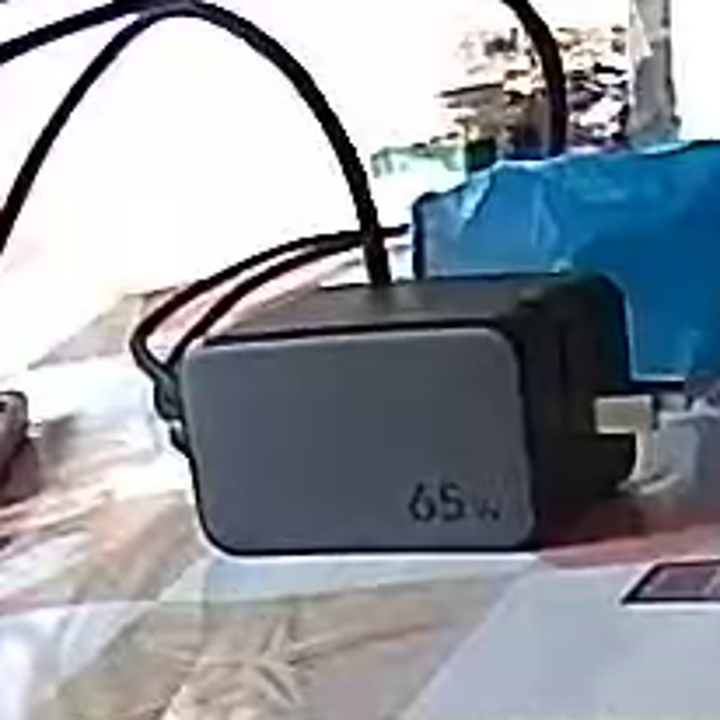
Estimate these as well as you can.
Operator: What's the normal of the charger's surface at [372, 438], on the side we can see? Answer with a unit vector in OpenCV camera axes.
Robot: x=-0.50, y=0.25, z=-0.83
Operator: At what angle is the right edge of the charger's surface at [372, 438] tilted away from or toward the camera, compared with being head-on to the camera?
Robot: 31° toward.
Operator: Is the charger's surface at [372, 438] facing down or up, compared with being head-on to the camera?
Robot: Down.
